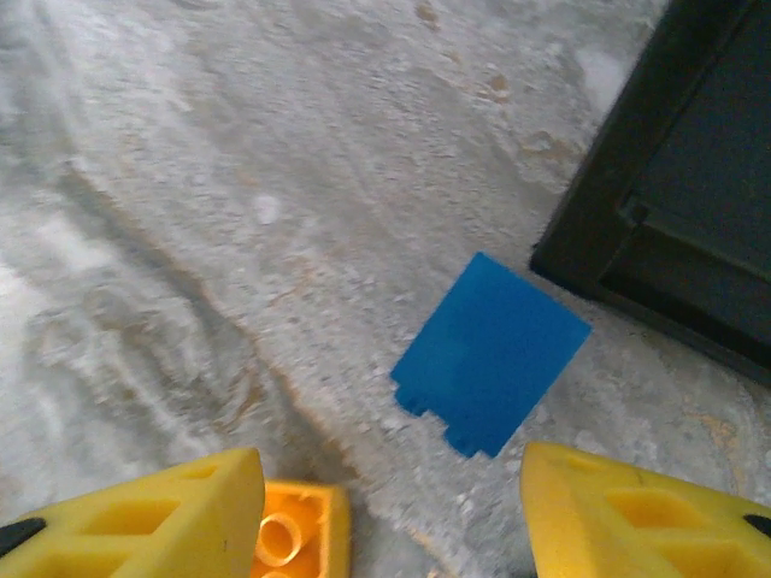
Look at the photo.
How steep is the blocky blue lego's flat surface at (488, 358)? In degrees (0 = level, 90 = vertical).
1°
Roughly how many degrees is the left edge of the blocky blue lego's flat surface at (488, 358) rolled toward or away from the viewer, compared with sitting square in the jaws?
14° away from the viewer
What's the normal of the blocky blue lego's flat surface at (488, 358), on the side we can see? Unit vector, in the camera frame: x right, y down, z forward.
[-0.24, -0.06, -0.97]
